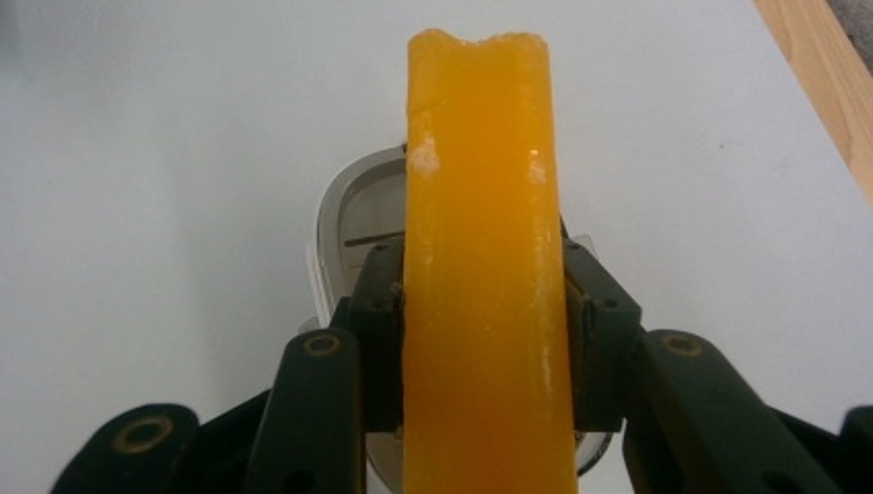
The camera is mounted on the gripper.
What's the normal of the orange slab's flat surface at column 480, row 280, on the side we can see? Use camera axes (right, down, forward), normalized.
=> x=-0.08, y=-0.19, z=-0.98
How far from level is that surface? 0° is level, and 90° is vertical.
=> 6°
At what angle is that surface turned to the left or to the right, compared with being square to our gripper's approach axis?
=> Left by 6°
